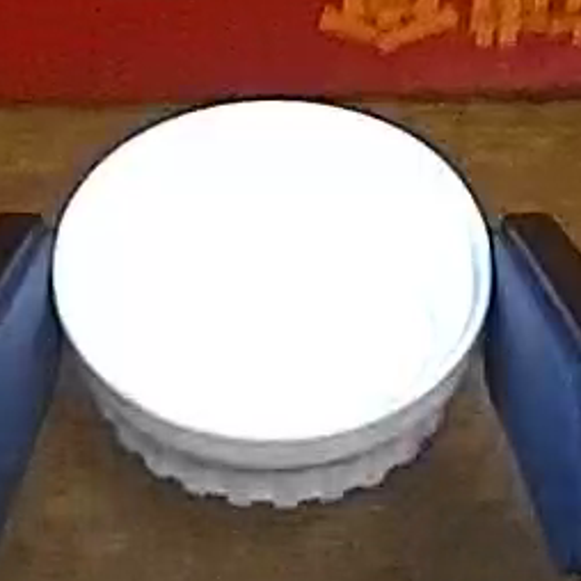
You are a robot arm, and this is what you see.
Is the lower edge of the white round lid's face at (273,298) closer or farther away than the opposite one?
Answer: closer
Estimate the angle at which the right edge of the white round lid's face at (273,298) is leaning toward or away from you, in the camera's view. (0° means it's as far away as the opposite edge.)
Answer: 4° toward
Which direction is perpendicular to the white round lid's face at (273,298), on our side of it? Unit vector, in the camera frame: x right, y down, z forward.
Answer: x=-0.05, y=-0.60, z=-0.80
